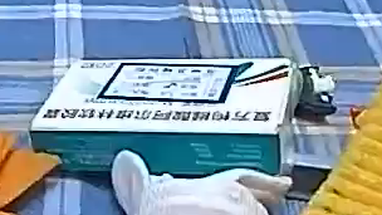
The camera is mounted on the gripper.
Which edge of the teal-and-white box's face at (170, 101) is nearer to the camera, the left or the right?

the right edge

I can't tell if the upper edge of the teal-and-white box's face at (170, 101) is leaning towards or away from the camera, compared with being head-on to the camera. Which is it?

away from the camera

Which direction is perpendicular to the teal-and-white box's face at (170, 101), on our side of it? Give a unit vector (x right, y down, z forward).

x=-0.13, y=-0.83, z=-0.54

